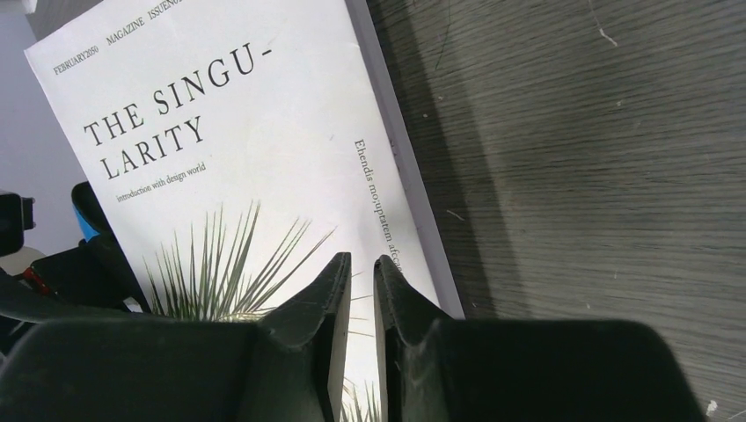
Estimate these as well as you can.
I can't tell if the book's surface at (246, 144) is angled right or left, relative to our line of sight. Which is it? Left.
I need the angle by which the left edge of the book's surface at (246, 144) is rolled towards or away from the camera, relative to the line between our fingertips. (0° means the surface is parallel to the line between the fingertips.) 18 degrees away.
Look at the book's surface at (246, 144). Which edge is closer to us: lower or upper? Upper.
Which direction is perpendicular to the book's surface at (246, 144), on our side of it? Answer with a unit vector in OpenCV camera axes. x=-0.29, y=0.29, z=-0.91
